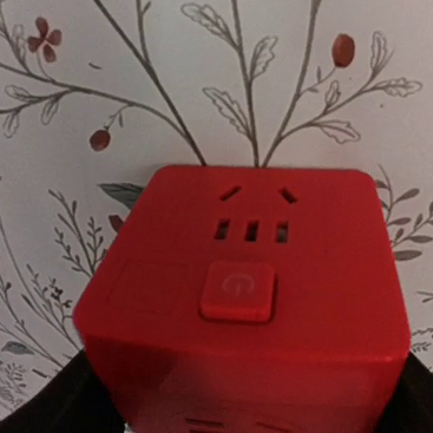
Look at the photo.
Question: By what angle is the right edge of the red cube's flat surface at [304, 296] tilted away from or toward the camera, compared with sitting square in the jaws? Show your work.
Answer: Normal (right, down, forward): x=-0.06, y=-0.77, z=-0.63
Line between the fingertips: x=1.00, y=0.01, z=-0.07
Result: 2 deg toward the camera

